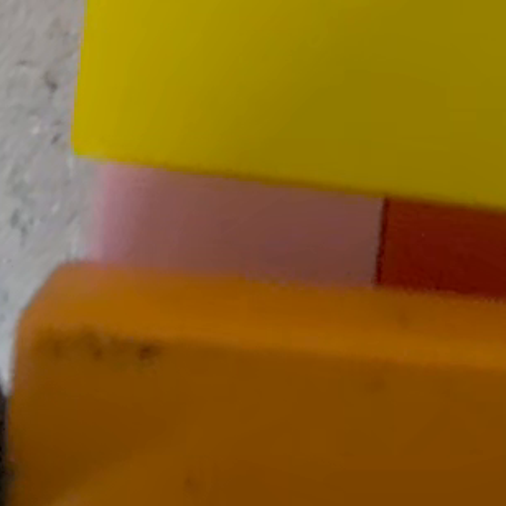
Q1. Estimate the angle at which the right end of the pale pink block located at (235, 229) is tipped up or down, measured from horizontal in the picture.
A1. 7° down

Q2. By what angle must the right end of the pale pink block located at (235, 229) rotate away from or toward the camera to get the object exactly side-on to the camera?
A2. turn it 6° away from the camera

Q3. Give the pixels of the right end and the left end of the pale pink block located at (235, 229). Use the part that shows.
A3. (379, 247) and (90, 210)

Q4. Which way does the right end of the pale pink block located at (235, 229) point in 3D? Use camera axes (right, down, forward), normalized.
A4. (0.99, 0.12, -0.09)

